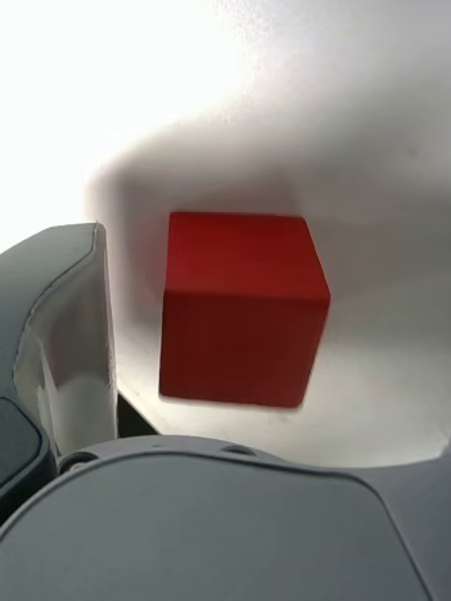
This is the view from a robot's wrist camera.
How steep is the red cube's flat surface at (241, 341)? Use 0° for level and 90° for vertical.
3 deg
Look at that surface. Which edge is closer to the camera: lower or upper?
the upper edge
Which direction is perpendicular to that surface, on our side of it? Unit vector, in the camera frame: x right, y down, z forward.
x=0.04, y=0.57, z=-0.82
